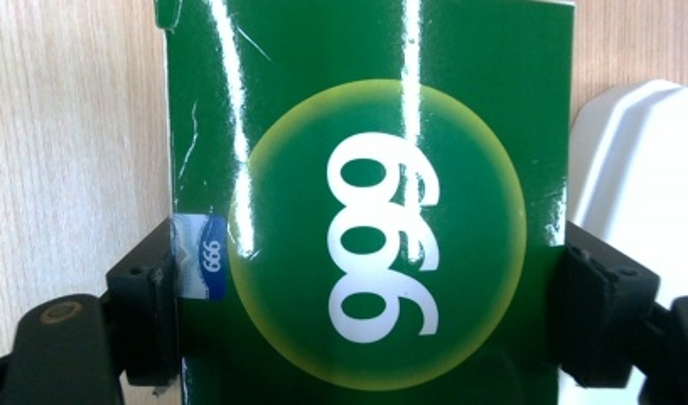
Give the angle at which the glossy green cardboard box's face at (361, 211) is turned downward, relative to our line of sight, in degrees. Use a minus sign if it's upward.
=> 8
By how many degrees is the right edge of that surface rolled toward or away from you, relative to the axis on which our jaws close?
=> 3° away from me.
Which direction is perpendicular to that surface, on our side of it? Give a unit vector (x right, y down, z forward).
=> x=0.09, y=0.11, z=-0.99
